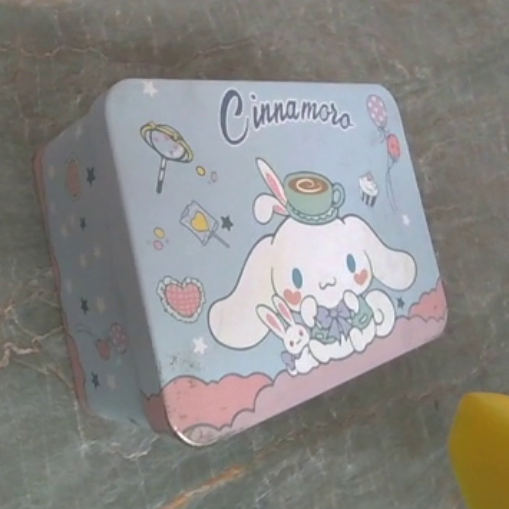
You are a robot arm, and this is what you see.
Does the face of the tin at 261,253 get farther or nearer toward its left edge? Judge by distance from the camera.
Nearer.
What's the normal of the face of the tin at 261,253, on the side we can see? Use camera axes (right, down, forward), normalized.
x=0.67, y=-0.13, z=-0.73
